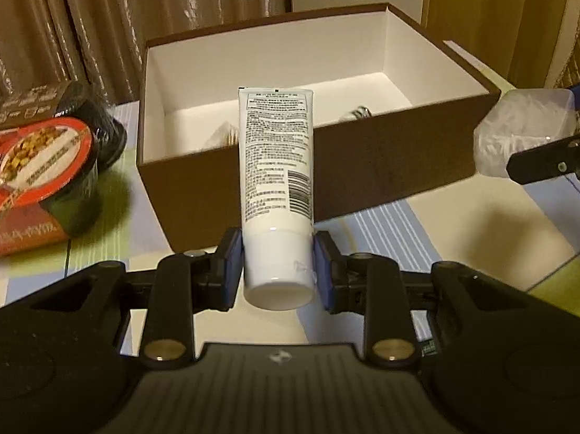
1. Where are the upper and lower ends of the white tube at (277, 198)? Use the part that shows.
(274, 86) and (281, 310)
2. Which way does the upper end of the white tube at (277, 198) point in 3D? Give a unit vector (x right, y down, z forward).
x=-0.05, y=-0.81, z=0.59
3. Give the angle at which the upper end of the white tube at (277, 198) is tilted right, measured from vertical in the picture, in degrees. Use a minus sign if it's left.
-2
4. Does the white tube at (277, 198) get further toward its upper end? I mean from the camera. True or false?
true
